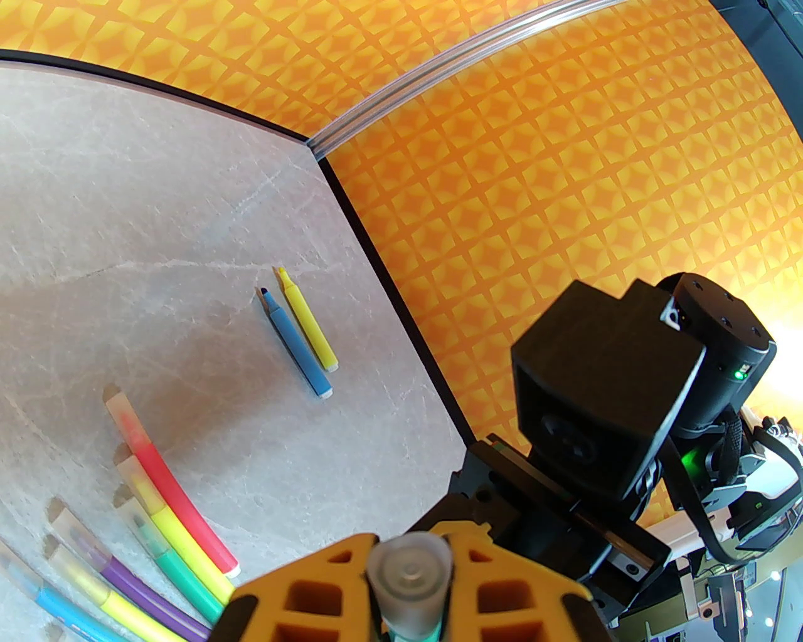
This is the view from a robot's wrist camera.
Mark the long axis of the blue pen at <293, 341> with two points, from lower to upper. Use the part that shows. <329, 396> and <259, 286>
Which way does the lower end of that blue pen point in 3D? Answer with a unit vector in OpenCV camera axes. (0.54, 0.84, 0.07)
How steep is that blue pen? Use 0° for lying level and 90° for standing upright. 3°.
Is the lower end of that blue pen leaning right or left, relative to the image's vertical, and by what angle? 33° right.
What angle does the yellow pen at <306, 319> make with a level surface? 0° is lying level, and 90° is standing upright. 3°.
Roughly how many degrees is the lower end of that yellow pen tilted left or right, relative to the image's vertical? 28° right.
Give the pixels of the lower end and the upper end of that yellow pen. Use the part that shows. <334, 370> and <279, 268>
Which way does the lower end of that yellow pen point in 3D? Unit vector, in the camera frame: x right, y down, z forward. (0.50, 0.87, -0.06)
